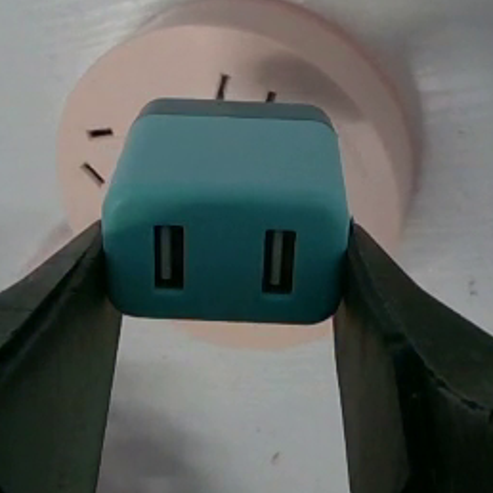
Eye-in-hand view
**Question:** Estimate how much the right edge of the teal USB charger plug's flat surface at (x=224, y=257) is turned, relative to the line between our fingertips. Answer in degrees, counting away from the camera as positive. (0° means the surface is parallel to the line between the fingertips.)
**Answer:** -1

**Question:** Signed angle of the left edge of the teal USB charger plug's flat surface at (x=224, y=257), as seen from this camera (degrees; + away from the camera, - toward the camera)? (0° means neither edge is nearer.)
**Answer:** 4

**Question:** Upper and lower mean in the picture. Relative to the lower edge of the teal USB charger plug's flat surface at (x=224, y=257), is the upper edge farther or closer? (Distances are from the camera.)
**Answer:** closer

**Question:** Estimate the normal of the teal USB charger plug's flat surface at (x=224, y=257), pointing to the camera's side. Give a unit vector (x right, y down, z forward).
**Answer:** (-0.04, 0.41, -0.91)

